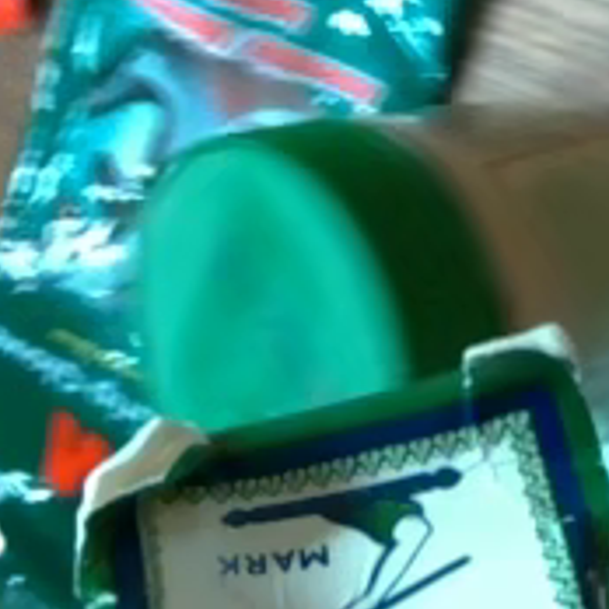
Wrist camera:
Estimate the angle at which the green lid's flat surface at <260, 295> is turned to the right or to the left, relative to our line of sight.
52 degrees left.

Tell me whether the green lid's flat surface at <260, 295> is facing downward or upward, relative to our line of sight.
Down.

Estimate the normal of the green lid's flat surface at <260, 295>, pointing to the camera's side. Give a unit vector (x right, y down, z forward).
(-0.75, 0.21, -0.62)

